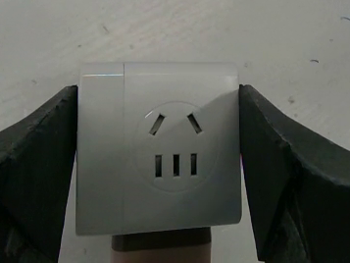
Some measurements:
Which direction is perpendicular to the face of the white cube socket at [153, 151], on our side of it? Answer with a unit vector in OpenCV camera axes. (0.19, 0.14, -0.97)
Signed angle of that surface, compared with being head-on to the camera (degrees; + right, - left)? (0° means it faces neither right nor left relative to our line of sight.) 8
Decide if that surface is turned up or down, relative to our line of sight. down
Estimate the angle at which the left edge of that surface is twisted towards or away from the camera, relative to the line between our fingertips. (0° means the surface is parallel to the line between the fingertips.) 11° towards
